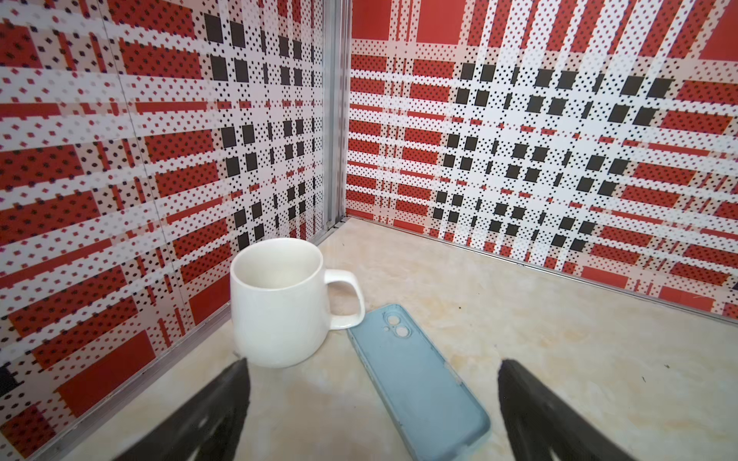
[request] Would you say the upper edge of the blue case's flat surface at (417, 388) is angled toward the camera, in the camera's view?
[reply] No
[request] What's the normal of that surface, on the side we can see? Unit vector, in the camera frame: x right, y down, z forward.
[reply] (0.07, -0.88, -0.47)
